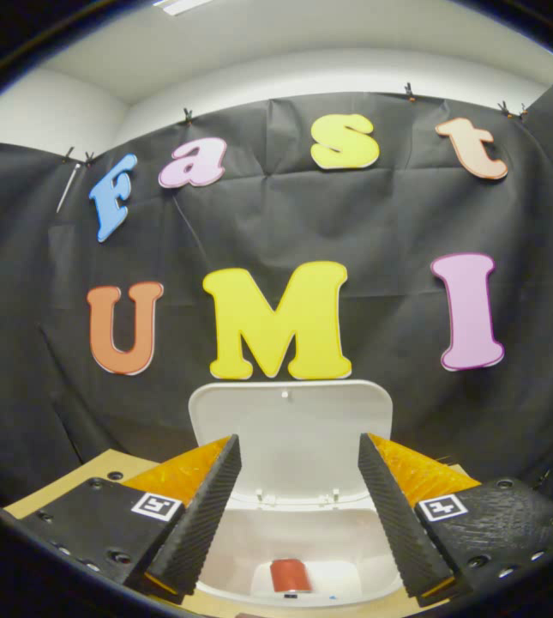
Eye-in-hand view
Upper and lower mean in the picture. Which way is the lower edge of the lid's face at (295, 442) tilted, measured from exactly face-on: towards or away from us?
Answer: away from us
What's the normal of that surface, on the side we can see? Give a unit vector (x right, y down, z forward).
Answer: x=-0.14, y=0.11, z=-0.98
